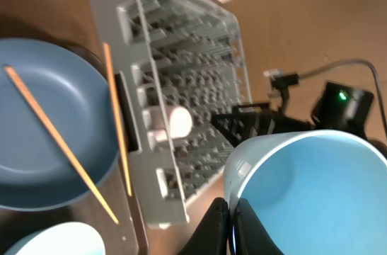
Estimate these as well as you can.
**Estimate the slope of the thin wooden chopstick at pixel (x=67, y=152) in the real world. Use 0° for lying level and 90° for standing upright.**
16°

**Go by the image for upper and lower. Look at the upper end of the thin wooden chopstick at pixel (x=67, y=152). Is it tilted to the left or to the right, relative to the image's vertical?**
to the left

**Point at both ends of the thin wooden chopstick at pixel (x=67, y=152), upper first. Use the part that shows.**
(x=6, y=66) and (x=118, y=223)

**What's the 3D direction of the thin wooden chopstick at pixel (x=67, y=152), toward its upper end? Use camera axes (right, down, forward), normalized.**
x=-0.49, y=-0.86, z=-0.12

